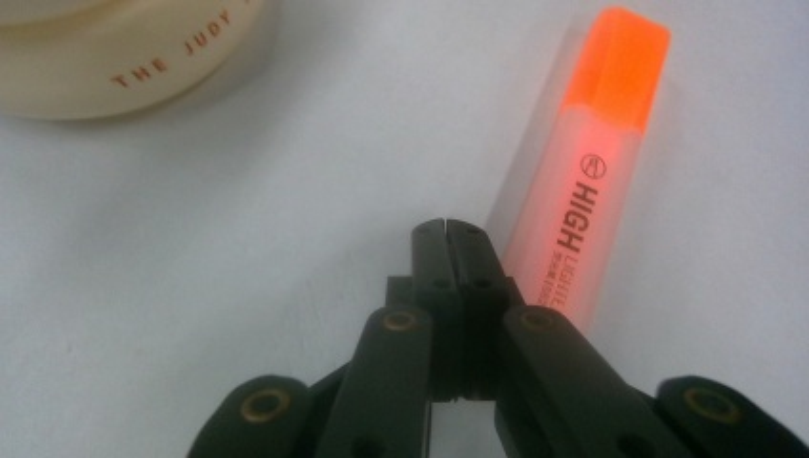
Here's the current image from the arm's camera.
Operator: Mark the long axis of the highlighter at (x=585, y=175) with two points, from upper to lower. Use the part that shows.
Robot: (x=636, y=10) and (x=540, y=316)
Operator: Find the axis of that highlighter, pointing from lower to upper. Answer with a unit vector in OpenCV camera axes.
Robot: [0.36, -0.91, 0.18]
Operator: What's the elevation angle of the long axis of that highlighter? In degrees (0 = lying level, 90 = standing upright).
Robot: 5°
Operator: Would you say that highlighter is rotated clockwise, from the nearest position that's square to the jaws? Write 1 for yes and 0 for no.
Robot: 1
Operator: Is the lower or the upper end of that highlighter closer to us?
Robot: Lower
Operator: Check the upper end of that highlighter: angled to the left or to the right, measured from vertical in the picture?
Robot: Right
